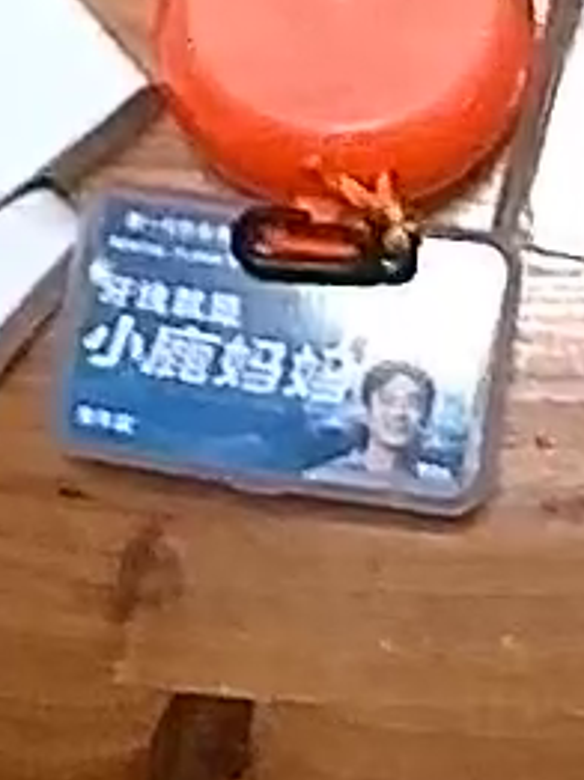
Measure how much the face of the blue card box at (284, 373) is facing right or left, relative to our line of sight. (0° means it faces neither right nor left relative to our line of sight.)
Left by 7°
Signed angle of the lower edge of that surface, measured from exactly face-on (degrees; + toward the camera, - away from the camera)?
0
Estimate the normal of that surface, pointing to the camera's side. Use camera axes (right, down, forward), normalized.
[-0.11, 0.01, -0.99]
